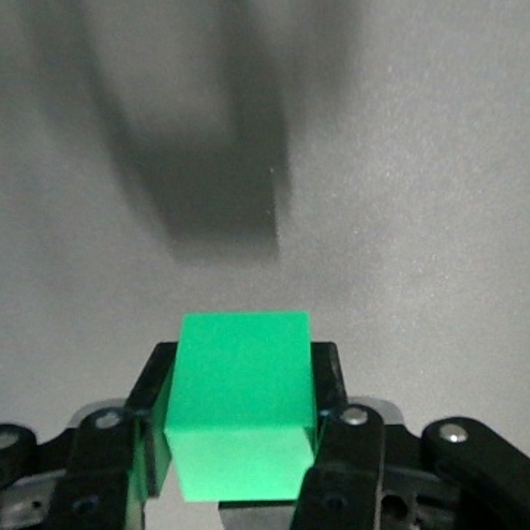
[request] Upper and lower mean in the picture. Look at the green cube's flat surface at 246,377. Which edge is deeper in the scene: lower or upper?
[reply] the upper edge
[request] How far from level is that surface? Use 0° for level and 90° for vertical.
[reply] 86 degrees
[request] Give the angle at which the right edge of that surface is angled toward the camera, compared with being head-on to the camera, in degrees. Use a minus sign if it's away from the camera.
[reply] 4
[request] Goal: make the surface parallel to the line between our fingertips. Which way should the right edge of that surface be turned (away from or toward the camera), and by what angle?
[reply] 0 degrees
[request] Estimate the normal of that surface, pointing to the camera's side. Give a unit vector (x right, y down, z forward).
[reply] (-0.04, -0.71, -0.70)
